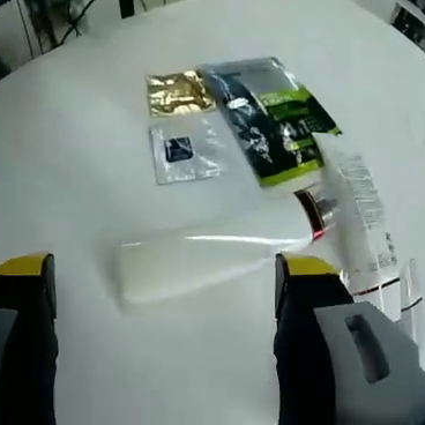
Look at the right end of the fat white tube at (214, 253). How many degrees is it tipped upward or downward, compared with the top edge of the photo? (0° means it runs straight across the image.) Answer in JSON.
{"direction": "up", "degrees": 20}
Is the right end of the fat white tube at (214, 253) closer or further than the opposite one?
Further
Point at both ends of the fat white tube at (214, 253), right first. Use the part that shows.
(306, 213) and (118, 281)
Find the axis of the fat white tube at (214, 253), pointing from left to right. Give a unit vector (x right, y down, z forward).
[0.92, -0.30, 0.26]
